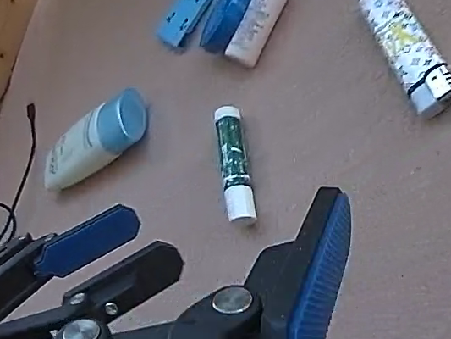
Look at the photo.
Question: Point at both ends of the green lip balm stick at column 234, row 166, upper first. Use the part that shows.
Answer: column 226, row 106 and column 244, row 226

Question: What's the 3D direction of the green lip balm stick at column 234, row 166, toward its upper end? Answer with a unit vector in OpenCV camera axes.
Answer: x=-0.11, y=-0.89, z=0.45

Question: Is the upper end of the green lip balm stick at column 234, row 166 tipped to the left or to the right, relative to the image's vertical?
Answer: Left.

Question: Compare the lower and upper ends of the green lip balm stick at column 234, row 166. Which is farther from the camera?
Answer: The upper end.

